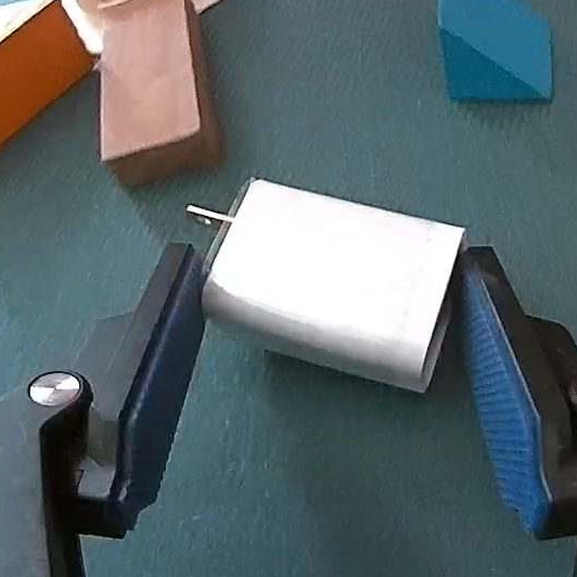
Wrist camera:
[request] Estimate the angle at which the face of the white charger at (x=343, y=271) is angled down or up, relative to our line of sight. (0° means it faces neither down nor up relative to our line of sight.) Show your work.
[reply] Normal (right, down, forward): x=-0.18, y=-0.38, z=-0.91
Result: Up by 24°.
